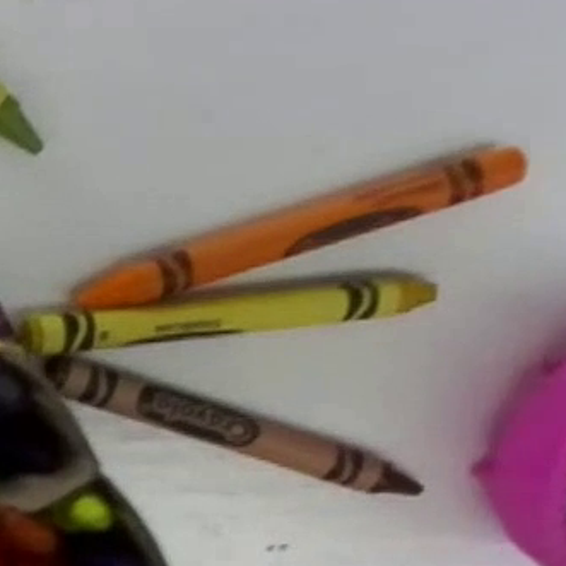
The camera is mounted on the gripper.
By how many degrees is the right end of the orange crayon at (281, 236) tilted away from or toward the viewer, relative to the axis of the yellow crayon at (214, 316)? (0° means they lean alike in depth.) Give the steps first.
Ends: right (526, 158); left (75, 302)
Axis, left to right (right, down, forward): (0.87, -0.25, 0.43)
Other ends: right (436, 290); left (21, 339)
Other axis, left to right: (0.88, -0.06, 0.47)
Result: toward the viewer by 2°
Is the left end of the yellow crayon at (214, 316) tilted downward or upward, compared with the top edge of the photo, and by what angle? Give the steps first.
Ends: left (21, 339); right (436, 290)
Result: downward by 7°
